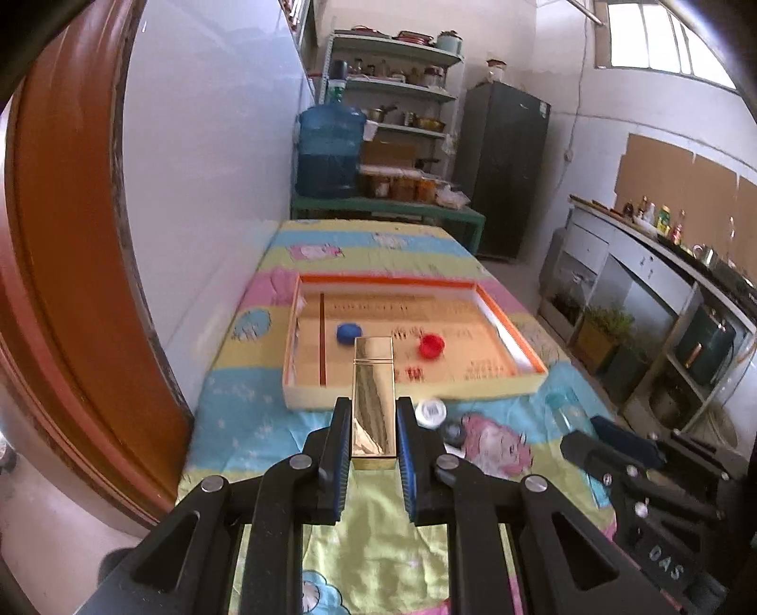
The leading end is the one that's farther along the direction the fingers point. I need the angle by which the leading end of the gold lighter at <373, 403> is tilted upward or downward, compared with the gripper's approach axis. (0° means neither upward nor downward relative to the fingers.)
42 degrees up
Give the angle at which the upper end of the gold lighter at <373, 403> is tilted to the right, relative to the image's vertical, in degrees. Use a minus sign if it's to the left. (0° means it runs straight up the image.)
-3
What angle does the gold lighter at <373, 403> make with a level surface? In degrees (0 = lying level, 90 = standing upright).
21 degrees
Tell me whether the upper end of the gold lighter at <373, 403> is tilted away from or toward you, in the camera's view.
away
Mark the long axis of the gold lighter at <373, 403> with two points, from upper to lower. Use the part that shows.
<370, 337> and <376, 469>
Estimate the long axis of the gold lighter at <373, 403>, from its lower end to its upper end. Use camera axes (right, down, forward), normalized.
(-0.05, -0.80, 0.60)
